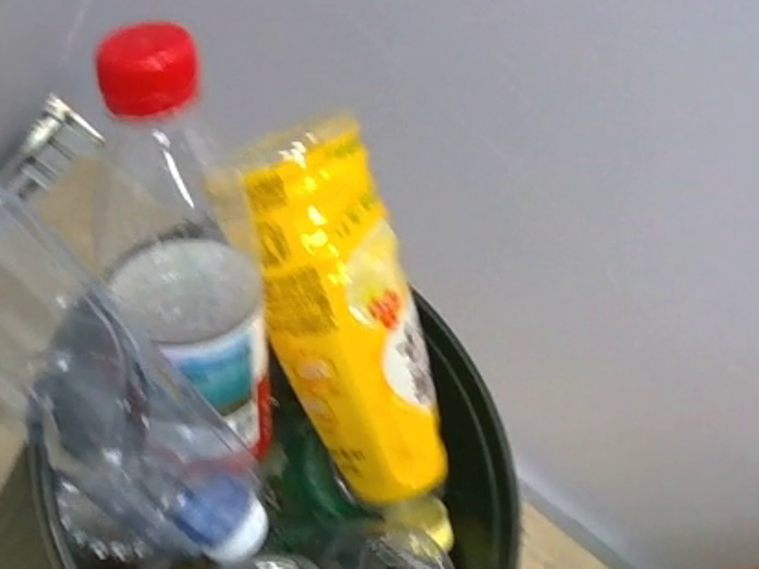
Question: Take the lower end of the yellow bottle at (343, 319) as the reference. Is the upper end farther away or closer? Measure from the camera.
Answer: Closer

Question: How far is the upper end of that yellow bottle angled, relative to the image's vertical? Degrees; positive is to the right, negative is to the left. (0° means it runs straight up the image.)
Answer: -16

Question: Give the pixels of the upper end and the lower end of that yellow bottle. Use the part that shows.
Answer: (287, 130) and (396, 502)

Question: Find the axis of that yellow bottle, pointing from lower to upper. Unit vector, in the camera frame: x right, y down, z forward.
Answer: (-0.25, -0.90, -0.34)

